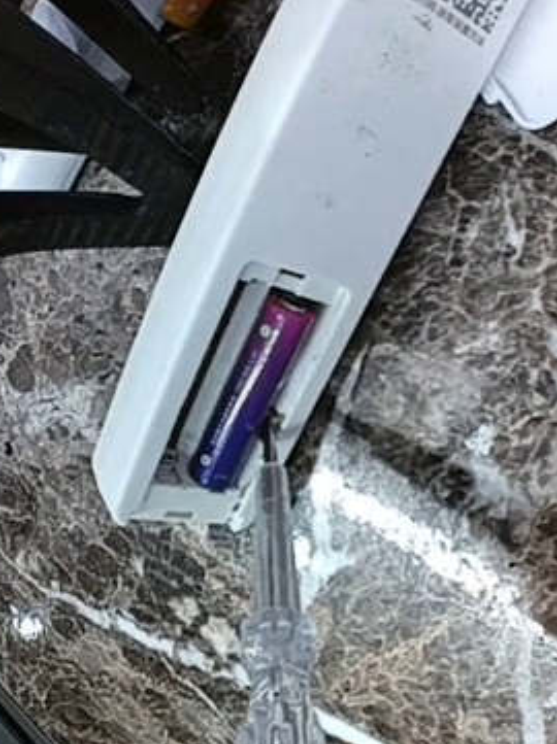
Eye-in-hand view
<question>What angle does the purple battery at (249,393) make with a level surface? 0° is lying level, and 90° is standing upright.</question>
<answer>0°</answer>
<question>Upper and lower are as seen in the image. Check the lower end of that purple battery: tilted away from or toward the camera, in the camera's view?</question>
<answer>away from the camera</answer>
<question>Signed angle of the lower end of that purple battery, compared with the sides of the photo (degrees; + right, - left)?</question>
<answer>-25</answer>
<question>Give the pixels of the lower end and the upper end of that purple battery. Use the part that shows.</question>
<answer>(206,488) and (294,299)</answer>
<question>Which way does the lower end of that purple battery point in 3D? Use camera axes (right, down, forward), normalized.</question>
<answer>(-0.41, 0.85, 0.33)</answer>
